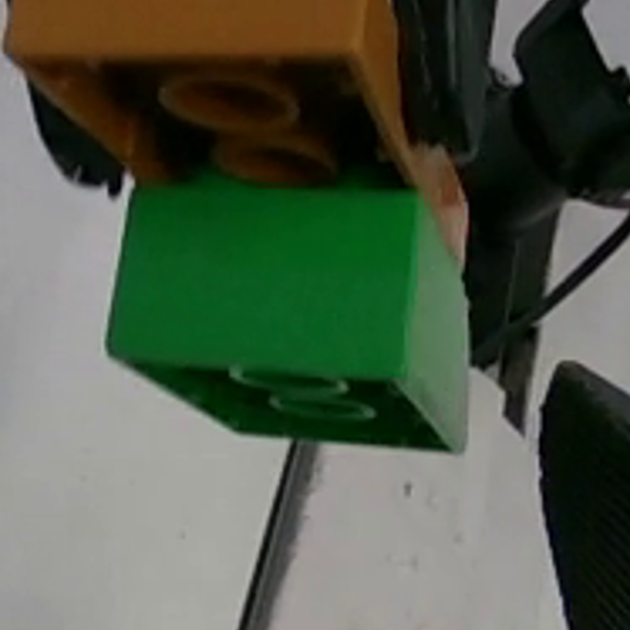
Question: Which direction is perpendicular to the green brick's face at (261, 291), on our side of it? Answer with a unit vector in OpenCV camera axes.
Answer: (-0.27, -0.21, -0.94)

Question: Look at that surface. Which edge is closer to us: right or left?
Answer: right

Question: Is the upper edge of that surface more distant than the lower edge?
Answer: yep

